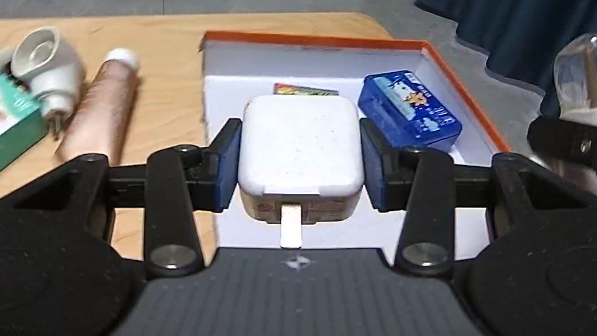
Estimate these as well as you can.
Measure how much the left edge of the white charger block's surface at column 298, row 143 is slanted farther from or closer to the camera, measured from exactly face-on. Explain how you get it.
Normal (right, down, forward): x=-0.01, y=-0.61, z=-0.79
Result: 1 degree farther from the camera
